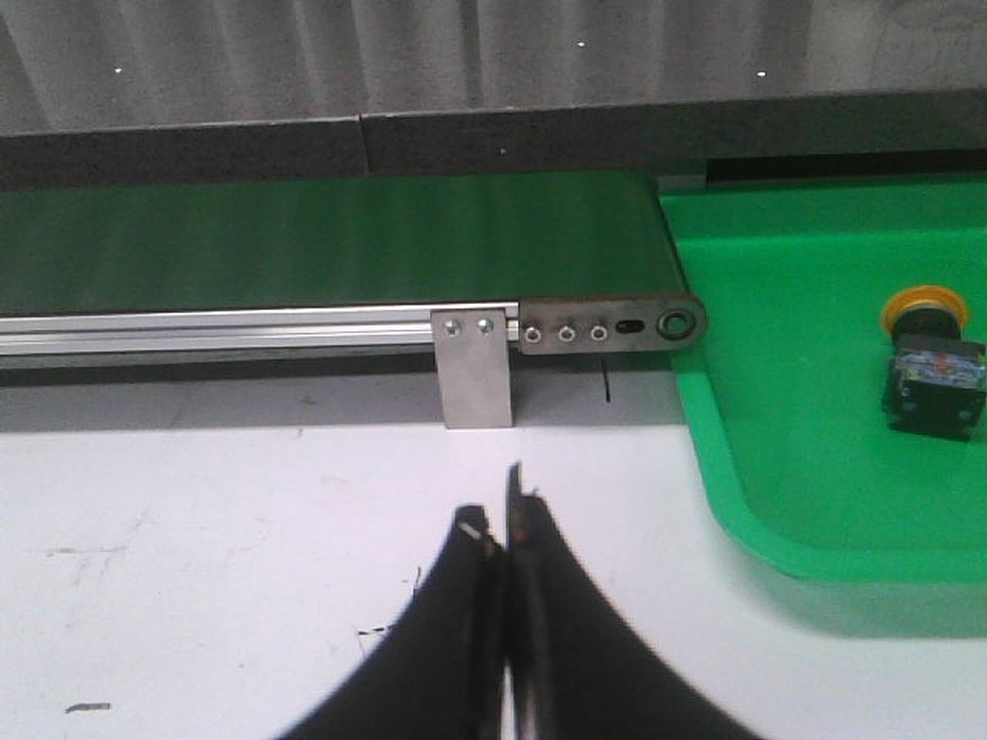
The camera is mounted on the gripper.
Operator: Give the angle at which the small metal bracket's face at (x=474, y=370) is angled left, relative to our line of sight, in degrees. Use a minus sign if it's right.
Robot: 4
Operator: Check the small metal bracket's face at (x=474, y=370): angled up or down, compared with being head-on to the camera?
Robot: Down
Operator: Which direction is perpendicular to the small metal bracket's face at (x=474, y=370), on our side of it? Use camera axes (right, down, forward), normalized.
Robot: [-0.03, 0.59, -0.81]
